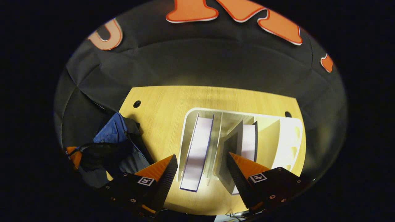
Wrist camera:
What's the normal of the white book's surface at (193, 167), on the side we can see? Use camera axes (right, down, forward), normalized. (-0.12, -0.49, -0.86)
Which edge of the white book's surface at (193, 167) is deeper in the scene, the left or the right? the left edge
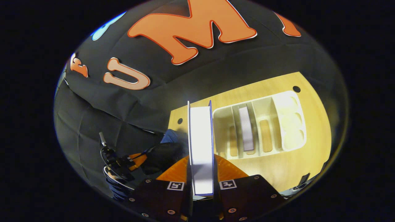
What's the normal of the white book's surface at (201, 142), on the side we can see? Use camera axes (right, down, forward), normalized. (-0.06, -0.37, -0.93)
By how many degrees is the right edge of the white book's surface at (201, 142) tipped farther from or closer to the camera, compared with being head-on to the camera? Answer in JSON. {"direction": "closer", "degrees": 1}
